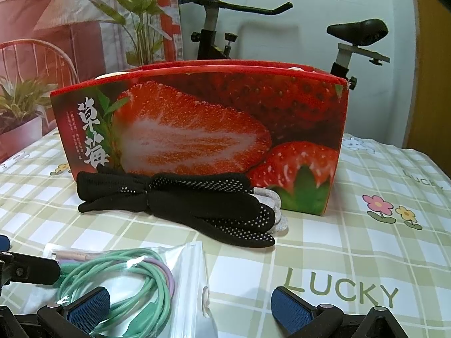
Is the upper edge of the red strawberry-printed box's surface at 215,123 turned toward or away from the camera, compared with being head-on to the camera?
toward
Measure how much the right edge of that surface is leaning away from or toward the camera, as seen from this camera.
16° toward
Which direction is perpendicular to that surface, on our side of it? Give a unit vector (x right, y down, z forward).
[-0.24, 0.44, -0.87]
